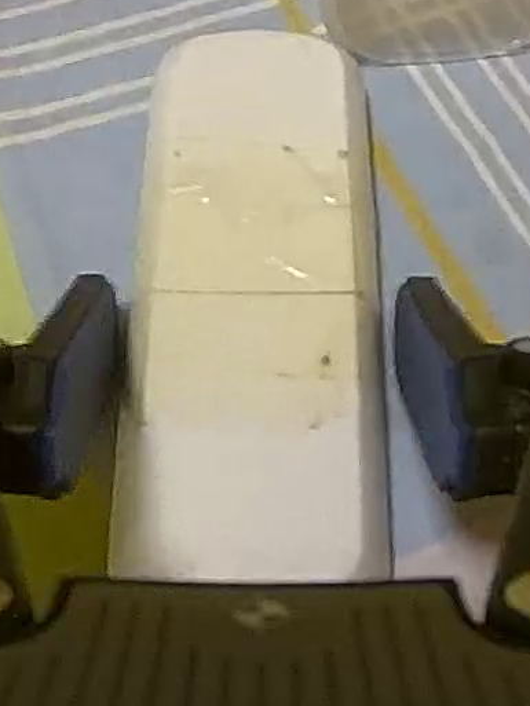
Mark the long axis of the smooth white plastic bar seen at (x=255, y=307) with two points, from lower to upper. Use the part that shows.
(x=264, y=582) and (x=245, y=30)

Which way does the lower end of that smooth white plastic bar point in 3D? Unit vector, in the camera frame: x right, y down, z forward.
(0.04, 0.88, -0.47)

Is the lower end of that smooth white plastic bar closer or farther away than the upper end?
closer

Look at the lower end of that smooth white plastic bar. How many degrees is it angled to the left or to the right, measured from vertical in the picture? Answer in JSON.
{"direction": "right", "degrees": 2}

